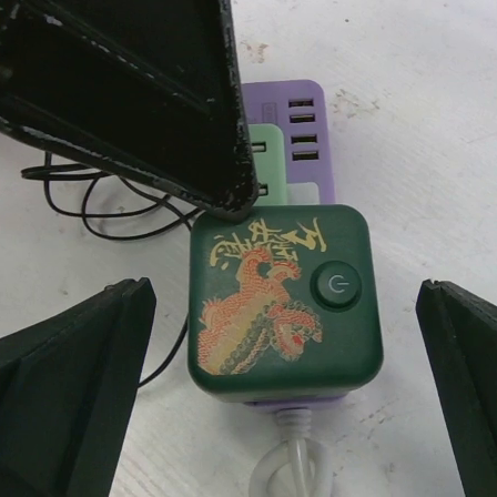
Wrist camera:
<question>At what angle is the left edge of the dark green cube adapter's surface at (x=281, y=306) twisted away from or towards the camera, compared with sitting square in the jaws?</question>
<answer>4 degrees towards the camera</answer>
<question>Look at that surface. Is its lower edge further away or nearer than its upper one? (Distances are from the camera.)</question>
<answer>nearer</answer>
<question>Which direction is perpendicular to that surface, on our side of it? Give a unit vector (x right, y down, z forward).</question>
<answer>[-0.02, -0.34, -0.94]</answer>
